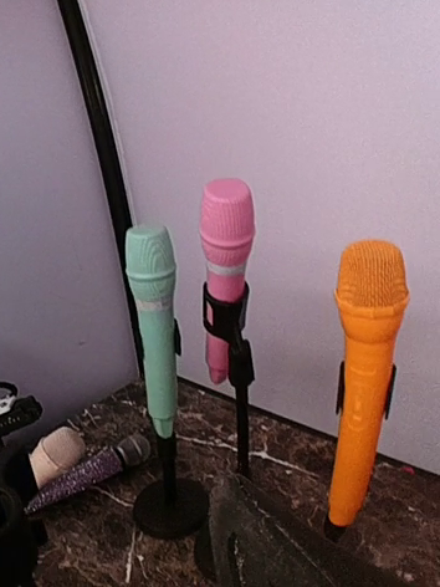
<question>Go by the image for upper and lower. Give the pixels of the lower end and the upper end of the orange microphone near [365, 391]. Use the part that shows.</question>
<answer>[336, 540] and [369, 240]</answer>
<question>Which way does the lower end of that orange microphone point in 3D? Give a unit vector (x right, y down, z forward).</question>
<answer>(0.15, 0.90, 0.40)</answer>
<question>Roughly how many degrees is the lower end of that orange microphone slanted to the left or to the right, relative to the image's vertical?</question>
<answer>Left by 6°.</answer>
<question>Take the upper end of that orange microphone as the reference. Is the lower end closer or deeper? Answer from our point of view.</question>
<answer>Deeper.</answer>
